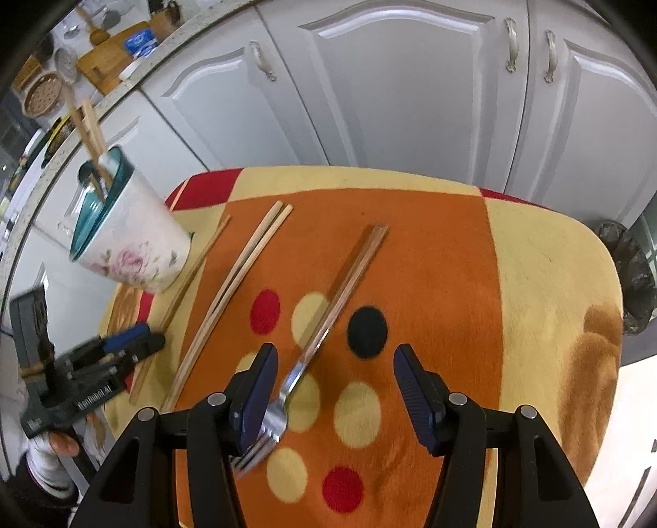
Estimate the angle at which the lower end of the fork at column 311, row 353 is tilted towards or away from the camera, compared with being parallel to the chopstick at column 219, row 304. 1 degree away
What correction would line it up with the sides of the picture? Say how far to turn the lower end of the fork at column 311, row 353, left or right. Turn it 28 degrees right
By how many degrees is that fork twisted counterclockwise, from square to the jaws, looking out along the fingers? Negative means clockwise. -31
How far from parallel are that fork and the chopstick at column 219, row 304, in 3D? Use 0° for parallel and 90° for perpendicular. 1 degree
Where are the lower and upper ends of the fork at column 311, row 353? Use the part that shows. column 240, row 479 and column 379, row 222
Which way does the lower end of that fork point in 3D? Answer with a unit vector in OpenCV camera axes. (-0.47, 0.83, -0.29)
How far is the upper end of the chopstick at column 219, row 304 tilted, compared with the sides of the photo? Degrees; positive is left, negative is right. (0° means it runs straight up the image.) -30
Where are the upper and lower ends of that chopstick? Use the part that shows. column 285, row 201 and column 165, row 412
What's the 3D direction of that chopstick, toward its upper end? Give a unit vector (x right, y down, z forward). (0.47, -0.83, 0.30)
